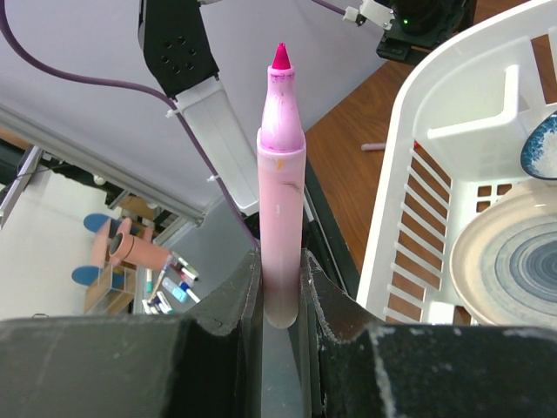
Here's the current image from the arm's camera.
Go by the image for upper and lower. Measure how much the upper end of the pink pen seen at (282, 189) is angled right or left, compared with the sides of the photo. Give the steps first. Ends: upper (281, 43); lower (282, 327)
Result: 0 degrees.
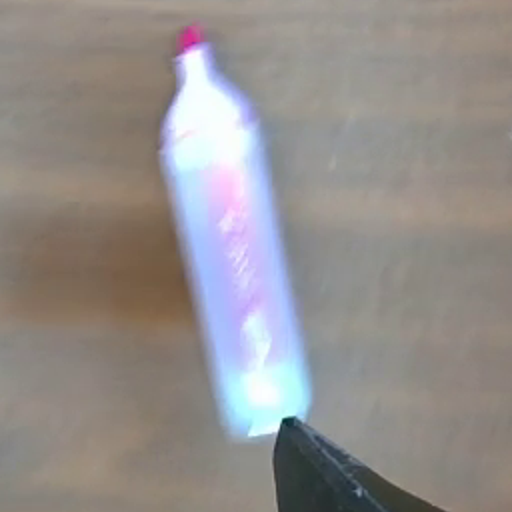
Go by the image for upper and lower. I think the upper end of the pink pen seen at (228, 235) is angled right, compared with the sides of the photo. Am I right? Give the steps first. Ends: upper (188, 27); lower (267, 434)
Result: No.
